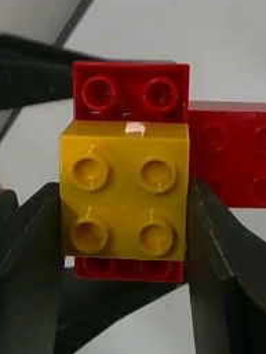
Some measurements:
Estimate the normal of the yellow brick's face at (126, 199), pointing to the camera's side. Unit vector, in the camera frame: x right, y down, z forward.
[-0.07, 0.25, -0.97]
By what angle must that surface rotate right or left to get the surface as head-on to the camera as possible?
Turn it right by 5 degrees
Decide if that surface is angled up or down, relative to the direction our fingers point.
Up
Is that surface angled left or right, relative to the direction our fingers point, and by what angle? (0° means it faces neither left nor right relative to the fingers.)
Left by 4 degrees
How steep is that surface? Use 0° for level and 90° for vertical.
43 degrees
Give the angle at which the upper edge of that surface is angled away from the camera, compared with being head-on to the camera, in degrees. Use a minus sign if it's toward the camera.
-17
